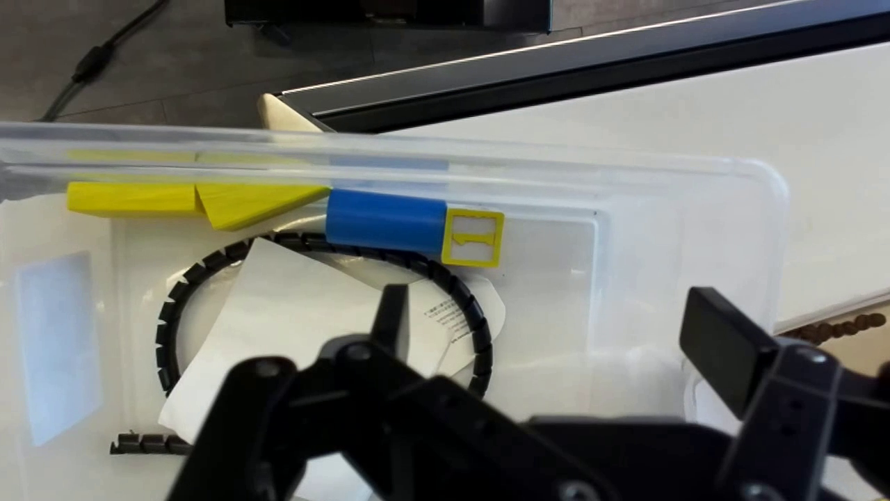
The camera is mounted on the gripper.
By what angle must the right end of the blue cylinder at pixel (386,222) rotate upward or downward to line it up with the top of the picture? turn it 6 degrees up
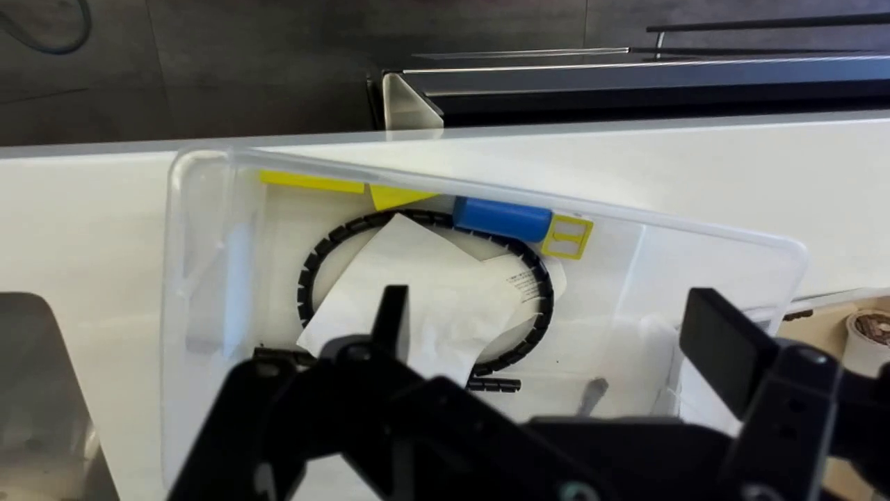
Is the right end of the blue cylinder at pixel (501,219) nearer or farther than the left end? farther
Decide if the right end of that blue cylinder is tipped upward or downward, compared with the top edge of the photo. down
